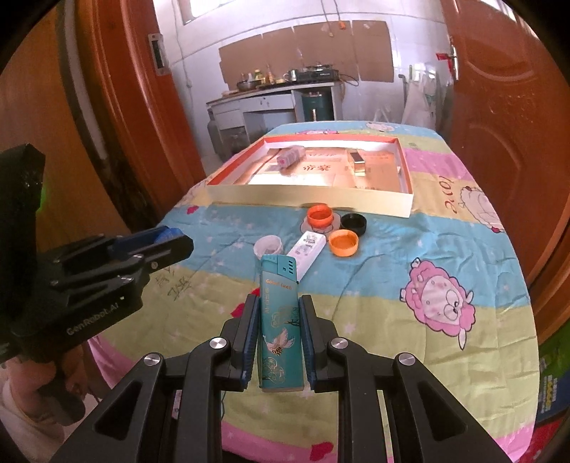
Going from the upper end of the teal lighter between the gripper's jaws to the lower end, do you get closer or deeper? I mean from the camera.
Closer
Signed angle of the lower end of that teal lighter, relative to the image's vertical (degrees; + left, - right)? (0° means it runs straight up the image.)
-3
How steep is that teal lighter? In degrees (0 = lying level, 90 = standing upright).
11°
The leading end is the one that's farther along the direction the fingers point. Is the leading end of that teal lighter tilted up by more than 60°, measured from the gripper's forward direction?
No
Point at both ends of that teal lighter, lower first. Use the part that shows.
(283, 392) and (276, 253)
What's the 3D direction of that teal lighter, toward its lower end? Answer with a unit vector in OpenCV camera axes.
(0.06, 0.76, -0.64)
